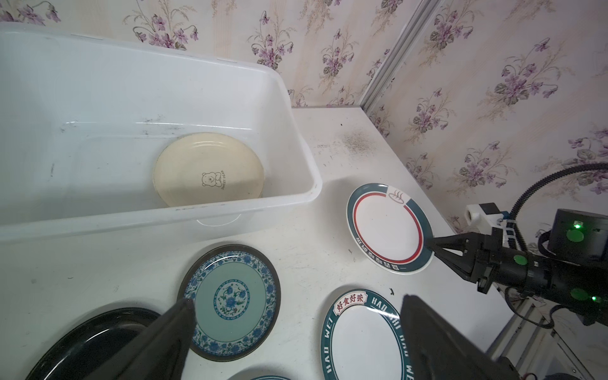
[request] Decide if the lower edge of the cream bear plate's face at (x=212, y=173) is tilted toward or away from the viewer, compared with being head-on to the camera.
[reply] toward the viewer
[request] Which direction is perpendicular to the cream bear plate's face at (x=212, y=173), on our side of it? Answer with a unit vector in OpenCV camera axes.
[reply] (0.34, -0.45, -0.82)
